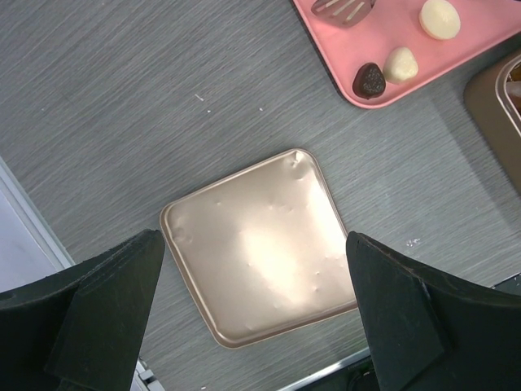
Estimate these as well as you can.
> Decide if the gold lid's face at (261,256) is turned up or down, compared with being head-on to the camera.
down
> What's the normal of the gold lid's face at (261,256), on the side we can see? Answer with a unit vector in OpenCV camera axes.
(-0.13, 0.16, -0.98)
